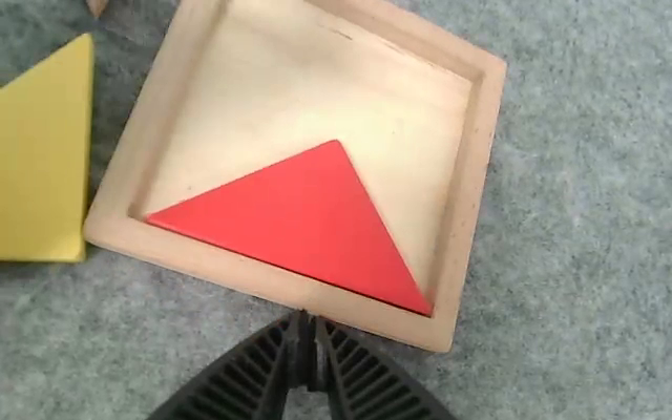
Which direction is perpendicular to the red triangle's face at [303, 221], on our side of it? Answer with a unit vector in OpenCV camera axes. x=0.33, y=-0.30, z=-0.90
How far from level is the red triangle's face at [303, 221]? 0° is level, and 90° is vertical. 3 deg
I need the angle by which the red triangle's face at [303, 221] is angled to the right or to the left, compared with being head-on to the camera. 16 deg right
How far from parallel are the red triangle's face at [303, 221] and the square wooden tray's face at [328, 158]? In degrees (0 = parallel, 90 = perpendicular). 2 deg
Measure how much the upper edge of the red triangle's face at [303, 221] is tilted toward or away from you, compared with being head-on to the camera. 17 deg away
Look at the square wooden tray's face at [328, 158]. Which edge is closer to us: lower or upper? lower
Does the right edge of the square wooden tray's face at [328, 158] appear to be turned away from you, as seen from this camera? yes
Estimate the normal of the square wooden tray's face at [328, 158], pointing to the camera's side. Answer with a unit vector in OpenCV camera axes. x=0.31, y=-0.33, z=-0.89
